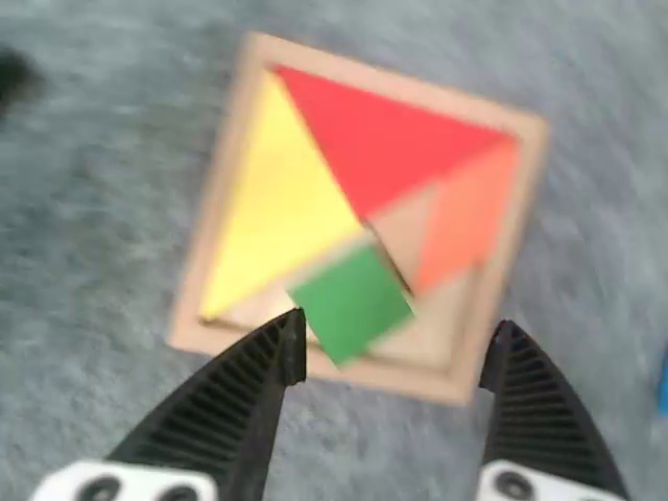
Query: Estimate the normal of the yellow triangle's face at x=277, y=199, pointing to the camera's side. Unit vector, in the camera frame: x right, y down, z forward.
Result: x=0.08, y=0.15, z=-0.99
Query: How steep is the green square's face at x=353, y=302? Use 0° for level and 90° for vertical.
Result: 1 degree
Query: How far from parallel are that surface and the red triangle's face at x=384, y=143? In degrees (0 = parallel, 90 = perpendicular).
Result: 2 degrees
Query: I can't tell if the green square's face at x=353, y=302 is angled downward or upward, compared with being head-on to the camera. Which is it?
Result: Down
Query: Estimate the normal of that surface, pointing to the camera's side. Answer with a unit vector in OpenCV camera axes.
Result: x=0.07, y=0.13, z=-0.99
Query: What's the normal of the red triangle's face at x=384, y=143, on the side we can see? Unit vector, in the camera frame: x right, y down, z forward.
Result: x=0.08, y=0.09, z=-0.99
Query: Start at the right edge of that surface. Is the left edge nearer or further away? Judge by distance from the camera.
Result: Nearer
